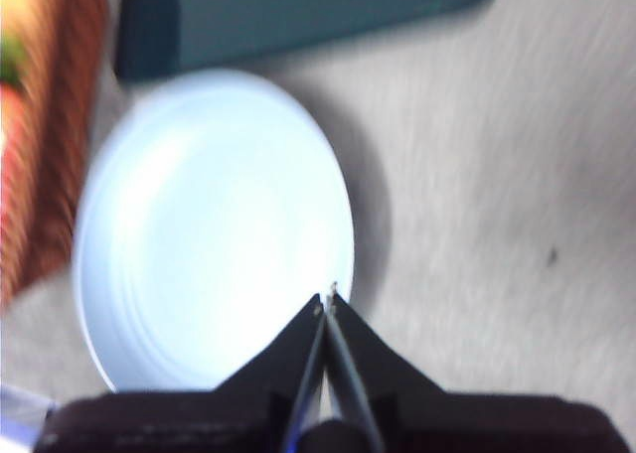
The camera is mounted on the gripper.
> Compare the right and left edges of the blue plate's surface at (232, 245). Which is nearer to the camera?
Right
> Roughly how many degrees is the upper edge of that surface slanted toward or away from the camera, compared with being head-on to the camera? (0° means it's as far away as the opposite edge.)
4° away
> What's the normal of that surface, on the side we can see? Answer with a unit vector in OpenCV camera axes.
(-0.50, -0.09, -0.86)
